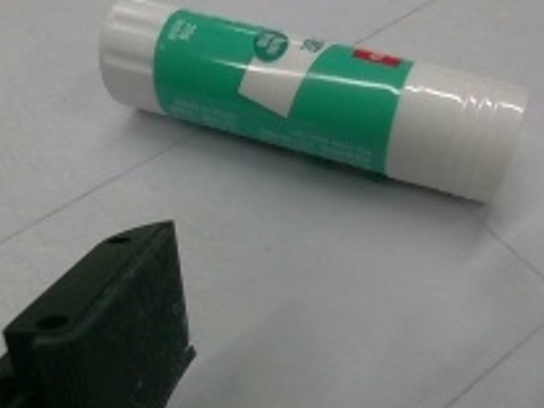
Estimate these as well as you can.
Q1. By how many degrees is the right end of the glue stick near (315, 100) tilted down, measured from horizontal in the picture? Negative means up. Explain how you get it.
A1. Ends: right (514, 148); left (100, 48)
Result: 14

